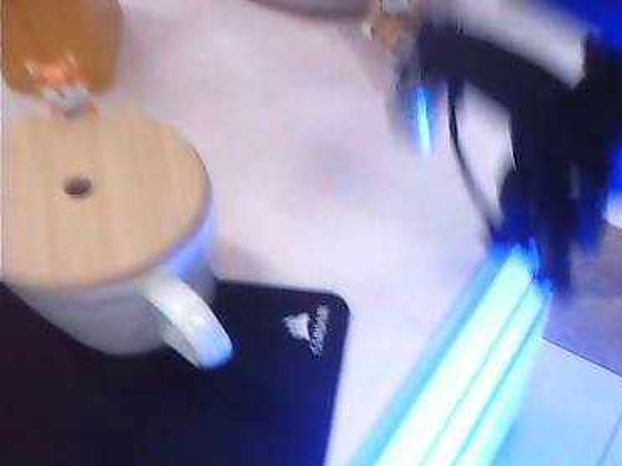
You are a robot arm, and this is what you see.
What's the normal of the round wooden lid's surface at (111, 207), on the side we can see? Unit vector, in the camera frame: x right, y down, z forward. (-0.09, -0.62, -0.78)
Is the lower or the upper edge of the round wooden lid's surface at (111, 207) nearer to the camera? The lower edge
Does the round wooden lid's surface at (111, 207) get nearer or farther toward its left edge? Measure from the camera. Farther
